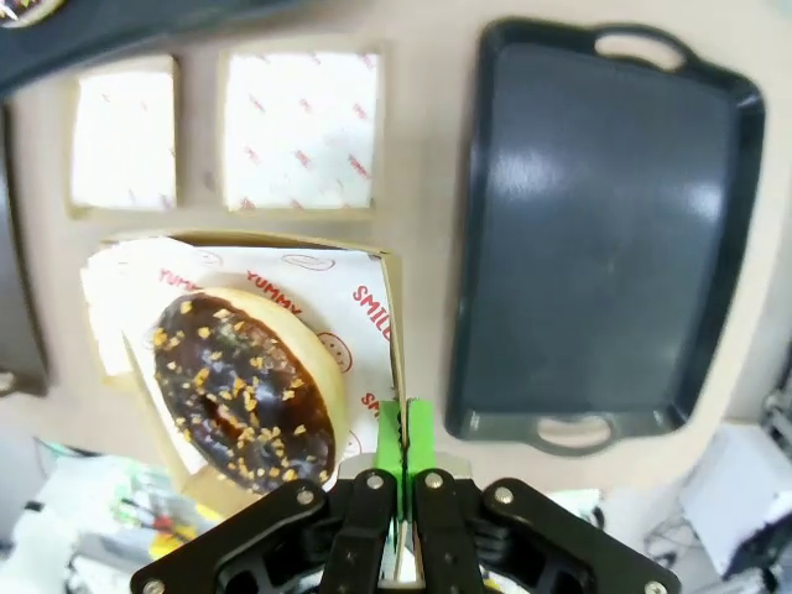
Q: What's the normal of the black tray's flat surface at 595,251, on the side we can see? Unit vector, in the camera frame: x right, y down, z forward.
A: (-0.02, 0.37, -0.93)
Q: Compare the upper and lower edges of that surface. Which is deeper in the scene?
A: The lower edge.
